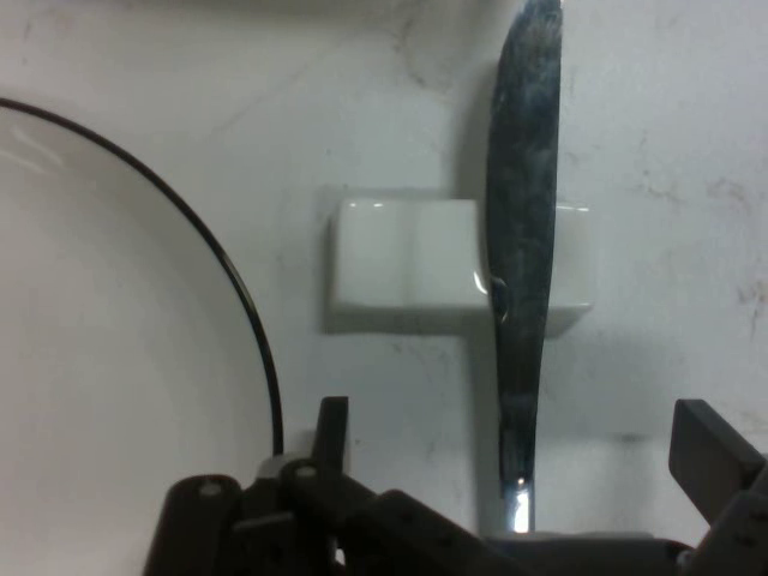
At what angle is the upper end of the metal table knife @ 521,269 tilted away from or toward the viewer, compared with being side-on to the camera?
0 deg
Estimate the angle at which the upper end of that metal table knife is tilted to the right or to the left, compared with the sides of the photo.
right by 2 deg
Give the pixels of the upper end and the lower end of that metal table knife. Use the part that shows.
530,0 and 514,531
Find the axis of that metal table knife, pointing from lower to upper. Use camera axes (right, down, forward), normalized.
x=0.02, y=-1.00, z=-0.03
